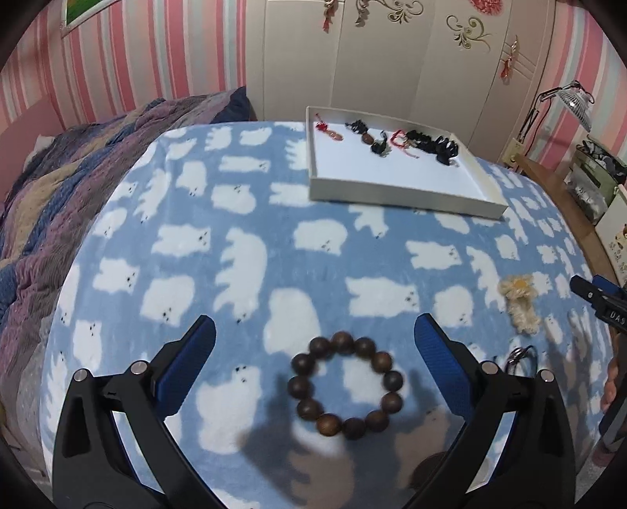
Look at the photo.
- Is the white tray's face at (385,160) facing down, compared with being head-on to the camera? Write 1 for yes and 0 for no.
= 0
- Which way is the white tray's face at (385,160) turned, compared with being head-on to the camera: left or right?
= Right.
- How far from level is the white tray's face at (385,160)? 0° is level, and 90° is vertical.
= 2°.
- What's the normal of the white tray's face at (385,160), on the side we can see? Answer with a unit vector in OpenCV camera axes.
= (0.10, -0.54, -0.84)
